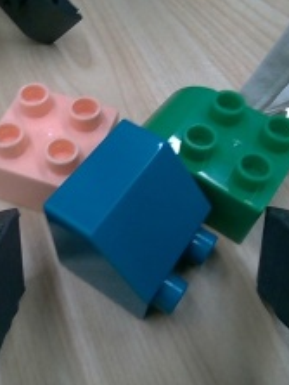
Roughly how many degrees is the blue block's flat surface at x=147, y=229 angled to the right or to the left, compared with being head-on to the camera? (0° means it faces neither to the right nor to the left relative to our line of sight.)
40° right.
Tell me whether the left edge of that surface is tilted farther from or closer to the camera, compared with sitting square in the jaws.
Closer.
